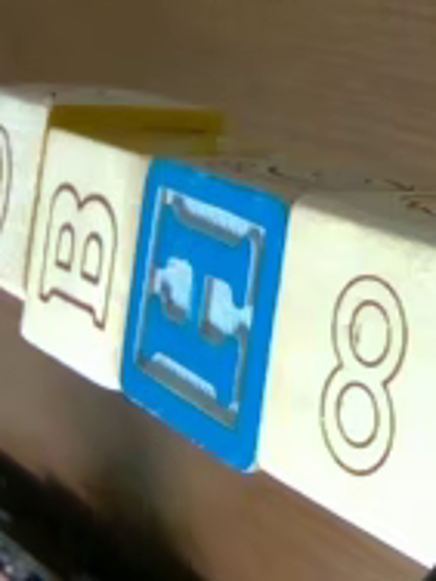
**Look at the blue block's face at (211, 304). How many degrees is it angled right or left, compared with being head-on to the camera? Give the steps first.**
Normal (right, down, forward): [-0.84, 0.06, -0.53]
Result: 58° left

